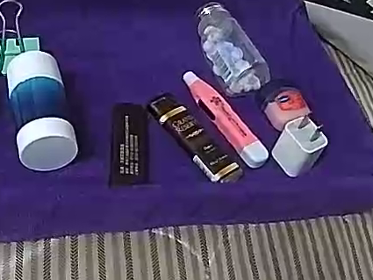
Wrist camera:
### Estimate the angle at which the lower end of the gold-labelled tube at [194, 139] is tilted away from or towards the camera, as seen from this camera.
towards the camera by 21°

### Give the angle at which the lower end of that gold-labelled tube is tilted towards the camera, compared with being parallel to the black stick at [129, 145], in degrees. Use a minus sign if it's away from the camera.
-19

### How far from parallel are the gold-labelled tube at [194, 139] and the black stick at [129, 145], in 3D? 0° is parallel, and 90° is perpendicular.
38°

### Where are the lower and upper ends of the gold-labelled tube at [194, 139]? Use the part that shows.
[233, 183] and [155, 96]

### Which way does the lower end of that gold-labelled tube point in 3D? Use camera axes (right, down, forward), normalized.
[0.62, 0.69, -0.37]

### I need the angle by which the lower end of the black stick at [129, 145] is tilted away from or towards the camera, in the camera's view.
towards the camera by 40°

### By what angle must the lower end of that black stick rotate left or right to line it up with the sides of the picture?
turn it right by 2°

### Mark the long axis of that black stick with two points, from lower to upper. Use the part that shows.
[128, 187] and [130, 103]

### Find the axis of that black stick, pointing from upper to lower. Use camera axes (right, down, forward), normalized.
[0.04, 0.76, -0.65]

